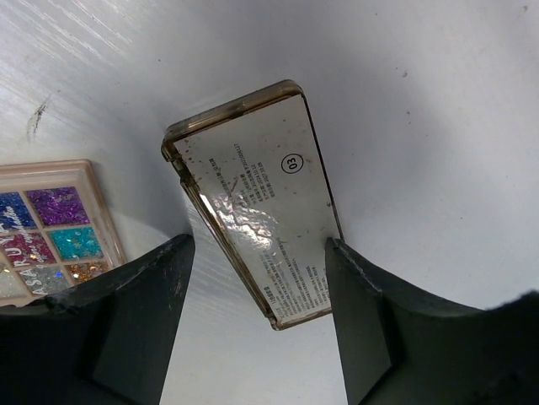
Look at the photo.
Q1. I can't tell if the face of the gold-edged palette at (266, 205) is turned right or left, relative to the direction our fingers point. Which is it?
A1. right

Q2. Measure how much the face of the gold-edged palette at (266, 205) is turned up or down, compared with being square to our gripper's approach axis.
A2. up by 13°

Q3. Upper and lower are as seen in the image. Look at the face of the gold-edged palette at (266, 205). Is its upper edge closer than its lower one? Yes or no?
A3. yes

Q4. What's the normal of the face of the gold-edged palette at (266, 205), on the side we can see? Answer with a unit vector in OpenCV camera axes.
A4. x=0.16, y=0.59, z=-0.79

